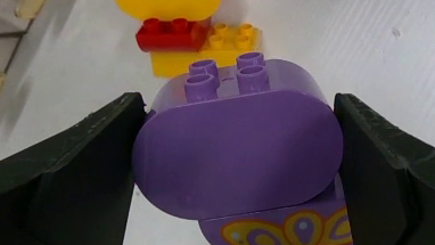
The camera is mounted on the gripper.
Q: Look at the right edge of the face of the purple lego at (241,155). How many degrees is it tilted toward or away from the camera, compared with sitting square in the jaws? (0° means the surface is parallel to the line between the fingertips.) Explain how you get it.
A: Normal (right, down, forward): (-0.07, 0.39, -0.92)
Line between the fingertips: (1.00, 0.00, -0.09)
Result: away from the camera by 1 deg
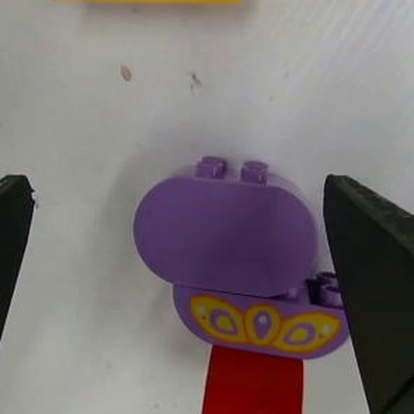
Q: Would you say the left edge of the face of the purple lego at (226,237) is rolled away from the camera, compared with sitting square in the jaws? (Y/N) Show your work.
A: Normal (right, down, forward): (-0.20, 0.25, -0.95)
Line between the fingertips: (1.00, -0.01, 0.02)
Result: Y
